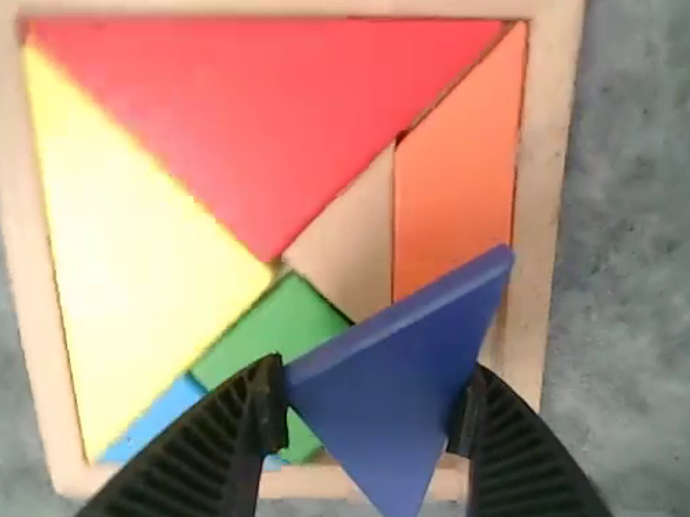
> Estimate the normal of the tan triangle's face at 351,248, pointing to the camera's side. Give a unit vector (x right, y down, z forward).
[-0.03, 0.27, -0.96]
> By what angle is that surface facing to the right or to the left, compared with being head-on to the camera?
1° left
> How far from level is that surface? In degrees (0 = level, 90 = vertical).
1°
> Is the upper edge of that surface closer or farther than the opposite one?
closer
